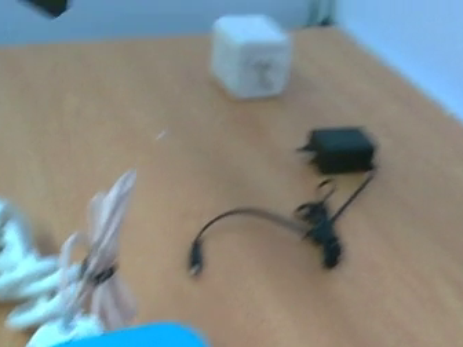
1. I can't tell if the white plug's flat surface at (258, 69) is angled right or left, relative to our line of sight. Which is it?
Right
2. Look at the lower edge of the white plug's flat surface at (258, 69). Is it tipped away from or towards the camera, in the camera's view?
Away
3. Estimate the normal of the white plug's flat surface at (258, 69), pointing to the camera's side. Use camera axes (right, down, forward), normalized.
[0.34, 0.55, -0.76]
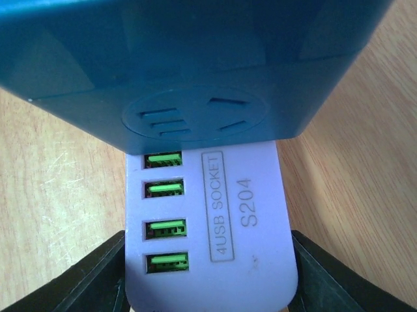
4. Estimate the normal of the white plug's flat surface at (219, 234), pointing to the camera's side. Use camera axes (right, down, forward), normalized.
[-0.06, -0.25, -0.97]
